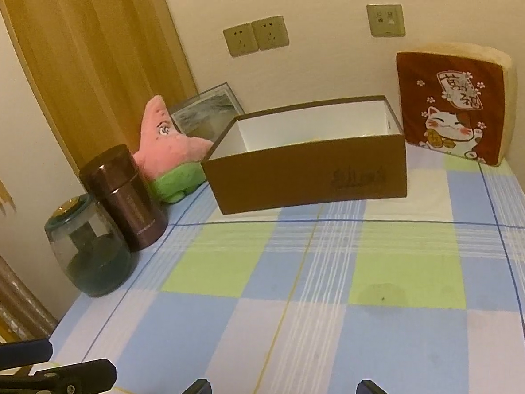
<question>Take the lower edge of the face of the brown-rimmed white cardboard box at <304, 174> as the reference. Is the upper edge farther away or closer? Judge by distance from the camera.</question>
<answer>Closer</answer>
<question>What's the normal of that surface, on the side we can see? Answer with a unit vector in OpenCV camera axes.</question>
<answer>[-0.17, 0.56, -0.81]</answer>
